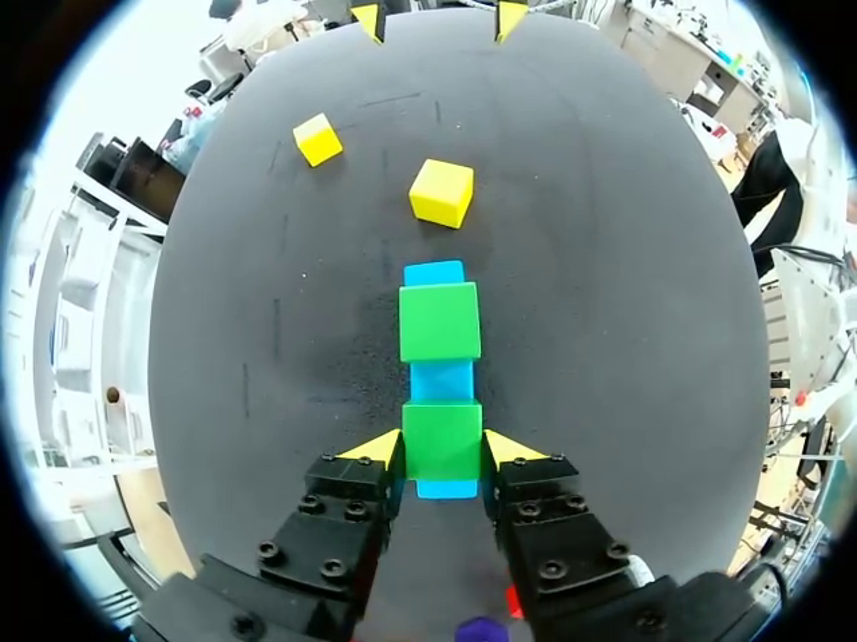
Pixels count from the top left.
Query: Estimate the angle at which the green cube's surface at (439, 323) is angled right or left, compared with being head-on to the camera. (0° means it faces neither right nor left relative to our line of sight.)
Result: Left by 3 degrees.
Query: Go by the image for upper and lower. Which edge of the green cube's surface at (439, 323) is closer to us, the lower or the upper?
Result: The lower edge.
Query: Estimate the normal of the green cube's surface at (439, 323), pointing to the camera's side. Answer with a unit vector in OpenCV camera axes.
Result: x=-0.10, y=-0.20, z=-0.97
